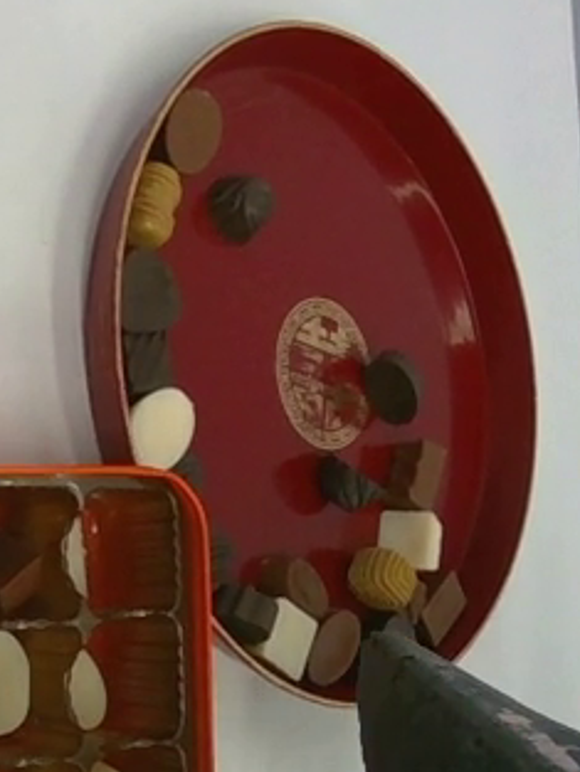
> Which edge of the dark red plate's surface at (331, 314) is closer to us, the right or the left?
The left edge.
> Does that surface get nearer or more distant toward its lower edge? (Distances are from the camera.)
Nearer.
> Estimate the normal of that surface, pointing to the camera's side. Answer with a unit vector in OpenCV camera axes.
x=0.77, y=-0.13, z=-0.62
